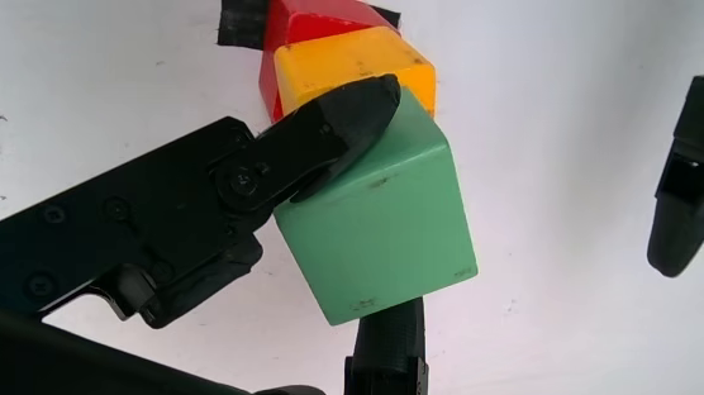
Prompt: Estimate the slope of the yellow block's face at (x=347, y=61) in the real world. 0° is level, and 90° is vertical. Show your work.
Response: Normal (right, down, forward): (-0.08, -0.84, -0.54)
Up: (0.25, 0.51, -0.82)
Result: 90 degrees.

